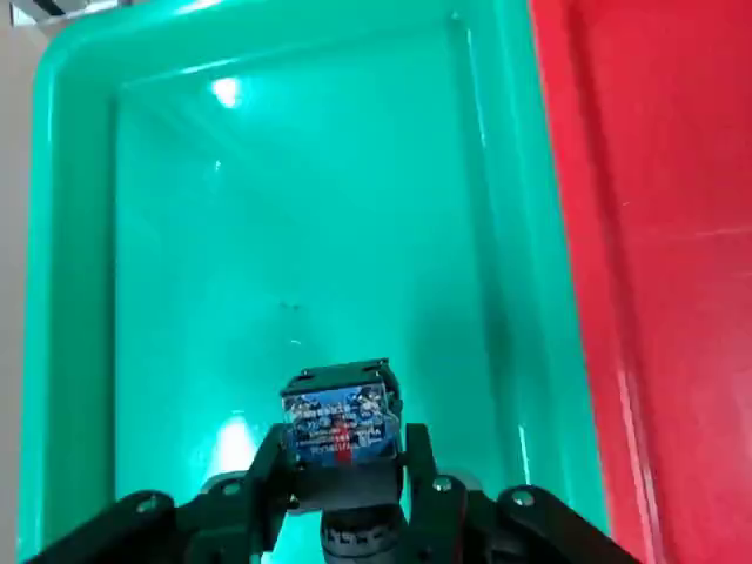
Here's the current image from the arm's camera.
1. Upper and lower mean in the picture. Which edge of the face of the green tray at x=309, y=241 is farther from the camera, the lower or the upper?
Upper.
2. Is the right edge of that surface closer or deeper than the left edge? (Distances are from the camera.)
Closer.
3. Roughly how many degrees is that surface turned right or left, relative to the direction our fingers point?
Left by 10 deg.
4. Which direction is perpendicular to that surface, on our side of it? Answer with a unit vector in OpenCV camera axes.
(-0.19, -0.14, -0.97)
